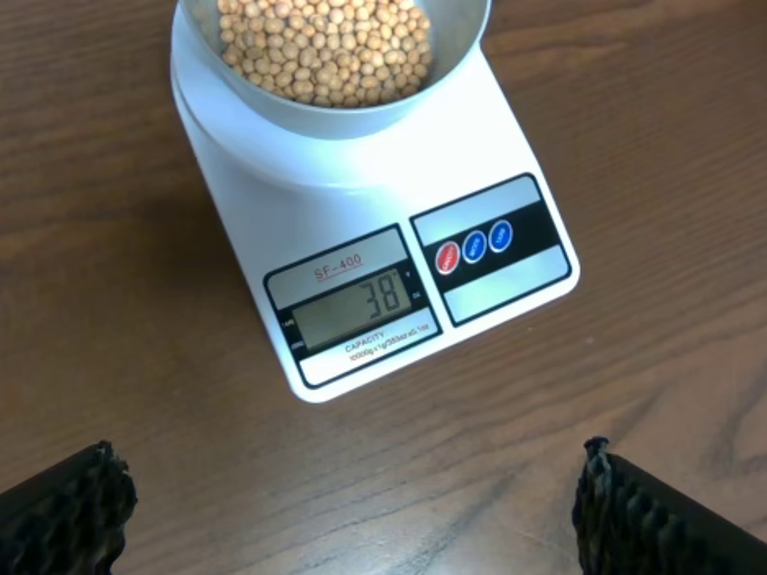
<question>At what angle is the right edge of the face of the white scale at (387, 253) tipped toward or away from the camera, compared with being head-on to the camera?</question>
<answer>Away from the camera by 12°</answer>
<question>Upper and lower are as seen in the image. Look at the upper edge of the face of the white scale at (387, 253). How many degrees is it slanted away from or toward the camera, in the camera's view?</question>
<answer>Away from the camera by 11°</answer>
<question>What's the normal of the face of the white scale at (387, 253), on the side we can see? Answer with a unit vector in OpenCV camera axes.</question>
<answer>x=0.21, y=-0.12, z=-0.97</answer>
